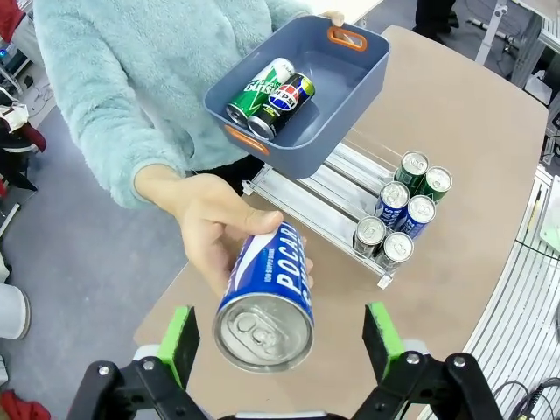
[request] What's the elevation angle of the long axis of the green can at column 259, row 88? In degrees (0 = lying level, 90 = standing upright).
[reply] 0°
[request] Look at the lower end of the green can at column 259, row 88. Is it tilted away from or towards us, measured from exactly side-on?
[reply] towards us
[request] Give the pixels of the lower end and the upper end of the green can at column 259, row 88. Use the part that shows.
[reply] column 231, row 118 and column 288, row 60
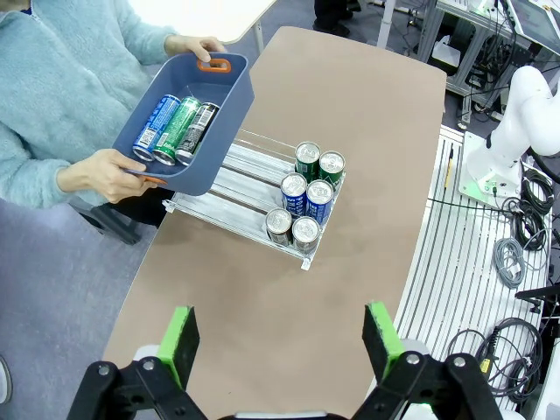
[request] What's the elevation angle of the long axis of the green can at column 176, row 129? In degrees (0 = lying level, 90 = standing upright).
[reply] 6°
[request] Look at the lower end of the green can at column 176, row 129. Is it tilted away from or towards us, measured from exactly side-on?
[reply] towards us
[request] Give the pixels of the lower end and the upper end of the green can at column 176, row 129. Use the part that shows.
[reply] column 159, row 161 and column 194, row 97
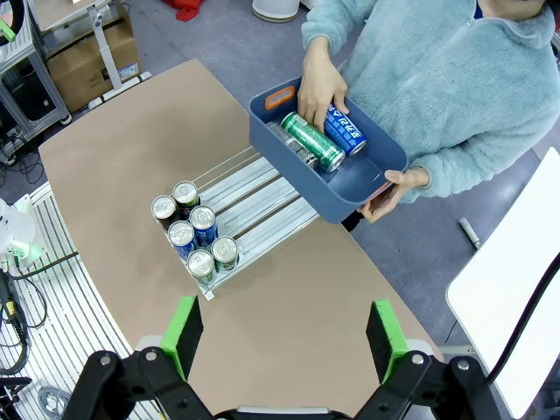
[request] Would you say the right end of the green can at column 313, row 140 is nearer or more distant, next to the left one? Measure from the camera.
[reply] nearer
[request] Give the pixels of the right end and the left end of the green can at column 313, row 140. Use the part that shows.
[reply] column 339, row 164 and column 285, row 116
